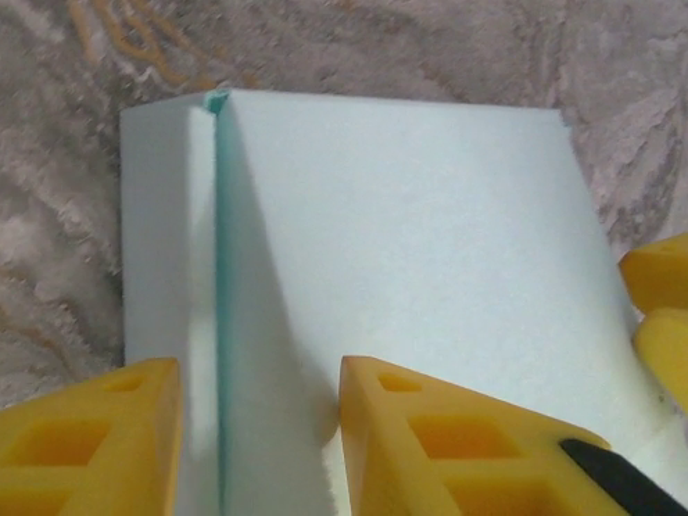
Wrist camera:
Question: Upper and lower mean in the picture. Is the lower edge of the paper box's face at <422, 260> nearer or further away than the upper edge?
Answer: nearer

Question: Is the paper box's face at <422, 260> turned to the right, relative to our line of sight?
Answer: yes

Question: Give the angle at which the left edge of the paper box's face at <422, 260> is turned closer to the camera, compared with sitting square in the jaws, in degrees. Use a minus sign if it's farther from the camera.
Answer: 34

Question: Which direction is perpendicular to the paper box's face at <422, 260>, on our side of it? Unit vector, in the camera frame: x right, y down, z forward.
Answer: (0.67, -0.19, -0.72)

